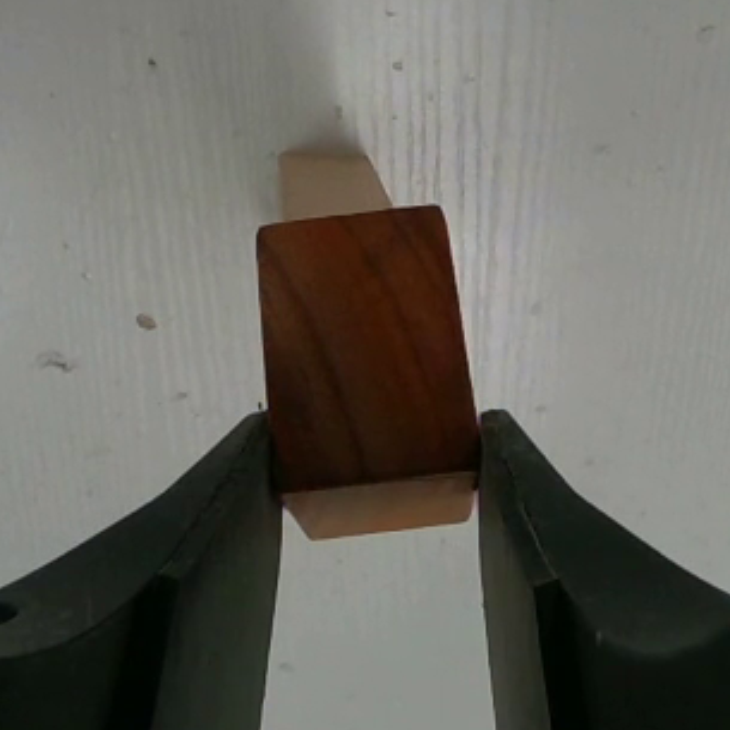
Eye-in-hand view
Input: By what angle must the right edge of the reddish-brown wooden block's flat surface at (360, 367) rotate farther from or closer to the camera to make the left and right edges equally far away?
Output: 0 deg
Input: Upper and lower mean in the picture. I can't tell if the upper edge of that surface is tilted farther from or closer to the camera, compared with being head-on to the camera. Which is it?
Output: Farther
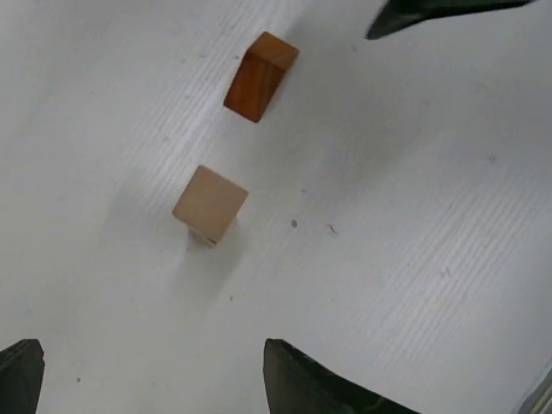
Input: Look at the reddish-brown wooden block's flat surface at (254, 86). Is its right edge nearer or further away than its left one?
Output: Nearer
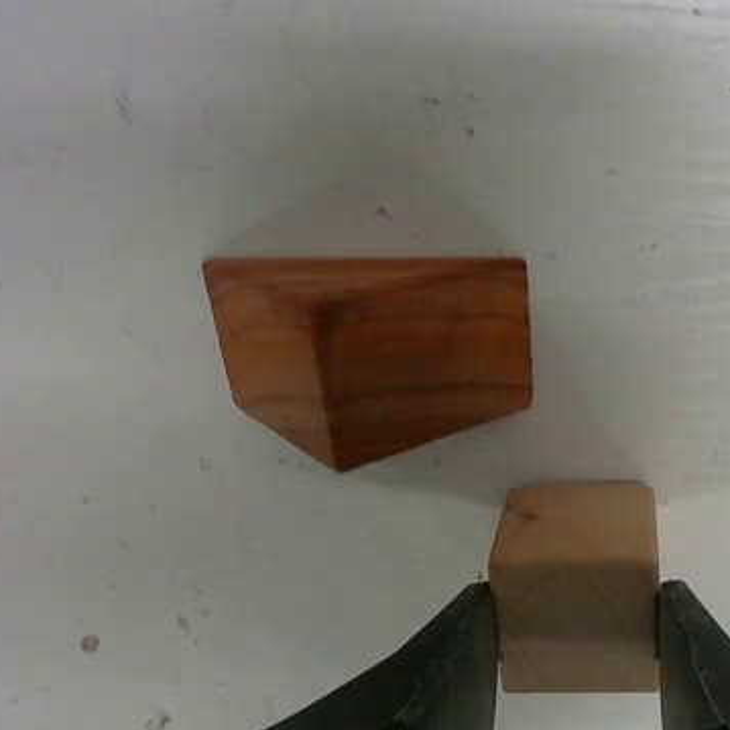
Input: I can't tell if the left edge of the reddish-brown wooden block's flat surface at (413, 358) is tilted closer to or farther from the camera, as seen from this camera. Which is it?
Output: Closer
